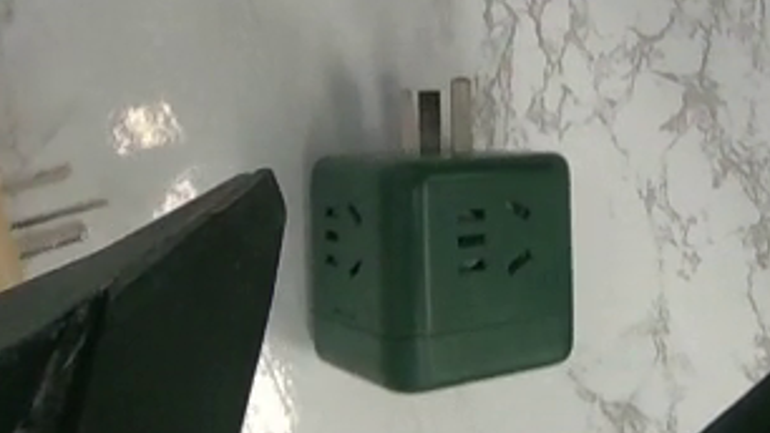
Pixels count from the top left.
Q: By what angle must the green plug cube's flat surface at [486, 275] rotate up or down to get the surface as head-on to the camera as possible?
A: turn it 8° up
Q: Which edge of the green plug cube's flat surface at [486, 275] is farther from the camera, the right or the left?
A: right
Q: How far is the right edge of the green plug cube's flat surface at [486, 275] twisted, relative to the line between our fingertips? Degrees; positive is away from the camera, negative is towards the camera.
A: 38
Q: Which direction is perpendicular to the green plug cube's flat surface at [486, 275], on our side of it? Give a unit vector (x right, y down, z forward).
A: (0.46, 0.07, -0.89)
